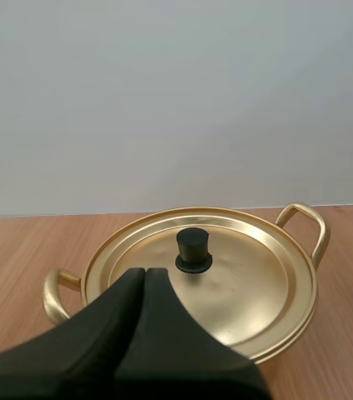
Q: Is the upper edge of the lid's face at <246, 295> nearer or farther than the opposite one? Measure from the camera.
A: Farther
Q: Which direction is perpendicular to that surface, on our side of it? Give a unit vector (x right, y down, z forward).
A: [-0.02, -0.90, -0.43]
